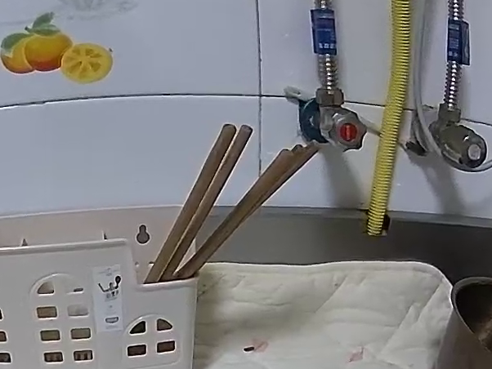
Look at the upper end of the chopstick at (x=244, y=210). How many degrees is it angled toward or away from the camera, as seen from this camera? 27 deg toward.
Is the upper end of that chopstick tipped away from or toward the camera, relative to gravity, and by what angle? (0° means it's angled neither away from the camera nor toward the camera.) 15 deg toward.
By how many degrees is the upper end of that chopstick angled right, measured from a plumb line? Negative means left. 36
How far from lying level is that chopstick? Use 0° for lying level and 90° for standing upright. 52 deg.
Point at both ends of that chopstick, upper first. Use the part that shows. (x=309, y=138) and (x=177, y=282)
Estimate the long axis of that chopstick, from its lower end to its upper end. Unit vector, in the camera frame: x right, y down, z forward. (0.61, -0.69, -0.40)
